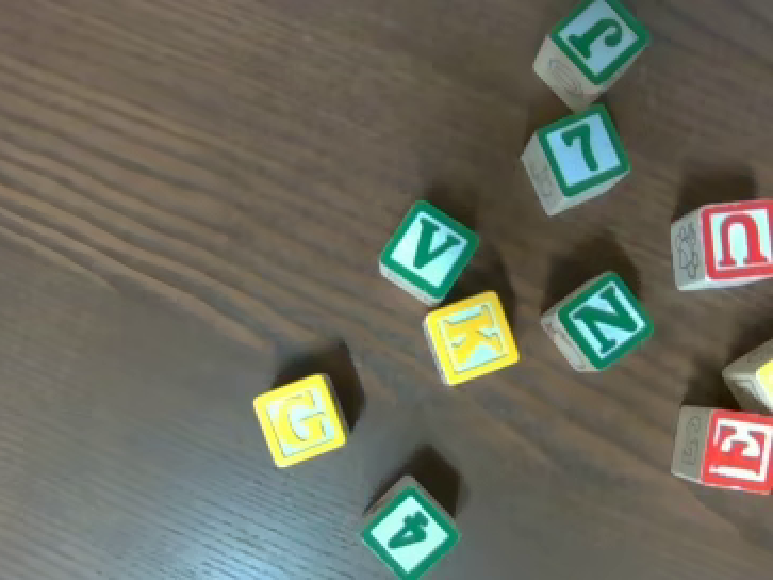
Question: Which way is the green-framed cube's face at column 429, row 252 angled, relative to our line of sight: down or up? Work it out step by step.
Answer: Normal (right, down, forward): x=0.00, y=-0.13, z=-0.99
Result: Up

